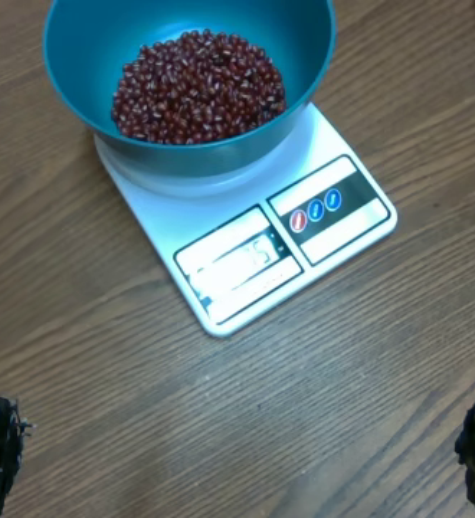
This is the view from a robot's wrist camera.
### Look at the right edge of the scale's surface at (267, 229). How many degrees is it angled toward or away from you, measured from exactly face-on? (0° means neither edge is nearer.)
4° away

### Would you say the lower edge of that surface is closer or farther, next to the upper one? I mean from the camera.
closer

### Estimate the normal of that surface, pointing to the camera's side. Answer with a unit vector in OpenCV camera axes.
(0.01, -0.27, -0.96)

